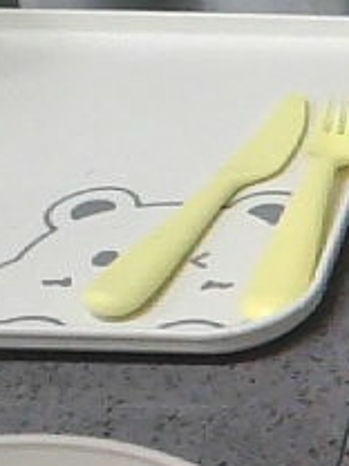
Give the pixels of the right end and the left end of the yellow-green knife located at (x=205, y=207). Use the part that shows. (x=310, y=105) and (x=96, y=314)
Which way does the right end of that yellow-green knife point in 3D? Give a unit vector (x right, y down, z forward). x=0.49, y=-0.50, z=0.72
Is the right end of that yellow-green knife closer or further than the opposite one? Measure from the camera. further
